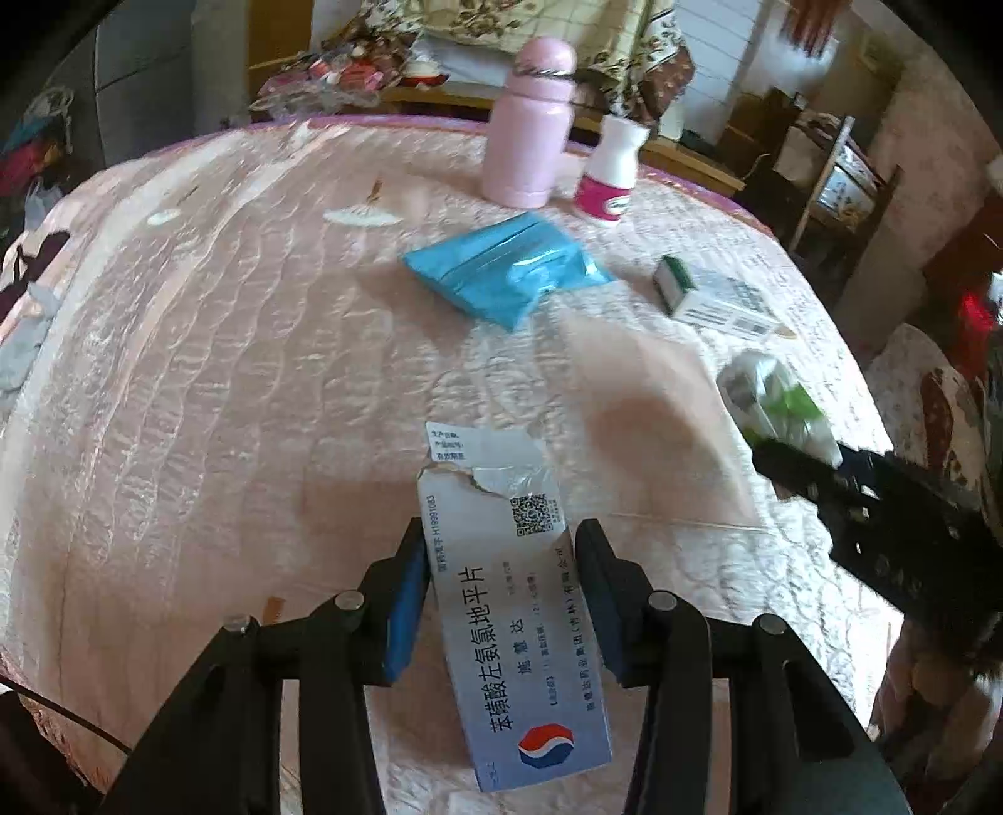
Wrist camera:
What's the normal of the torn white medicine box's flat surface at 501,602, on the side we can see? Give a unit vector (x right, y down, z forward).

[0.20, -0.45, -0.87]

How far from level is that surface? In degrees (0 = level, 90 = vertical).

8 degrees

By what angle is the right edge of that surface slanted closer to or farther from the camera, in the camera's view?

Farther by 12 degrees

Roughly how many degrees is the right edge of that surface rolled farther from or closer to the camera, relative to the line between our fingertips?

Farther by 11 degrees

